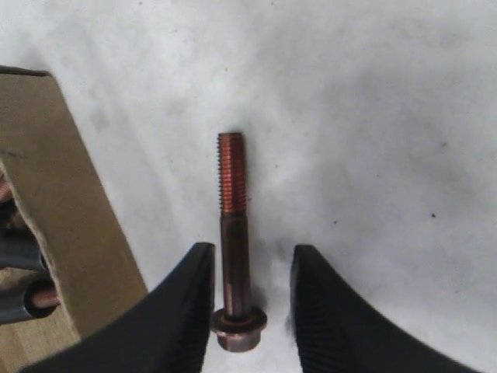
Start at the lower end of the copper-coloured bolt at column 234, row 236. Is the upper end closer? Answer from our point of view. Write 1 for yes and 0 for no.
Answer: 1
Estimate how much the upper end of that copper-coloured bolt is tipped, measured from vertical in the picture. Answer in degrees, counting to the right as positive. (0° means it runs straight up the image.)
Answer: -2
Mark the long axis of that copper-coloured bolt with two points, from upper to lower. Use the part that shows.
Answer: column 230, row 132 and column 239, row 351
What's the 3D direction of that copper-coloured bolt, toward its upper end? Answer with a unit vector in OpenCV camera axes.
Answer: (-0.04, -0.99, -0.12)
